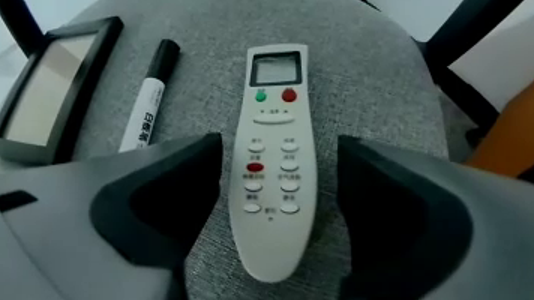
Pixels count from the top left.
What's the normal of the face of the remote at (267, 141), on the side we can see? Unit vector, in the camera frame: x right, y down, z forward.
(-0.14, -0.37, -0.92)

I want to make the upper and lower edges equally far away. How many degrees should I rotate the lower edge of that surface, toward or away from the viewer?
Turn it 24 degrees away from the viewer.

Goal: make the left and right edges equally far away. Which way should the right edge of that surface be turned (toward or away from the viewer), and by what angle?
Turn it 9 degrees away from the viewer.

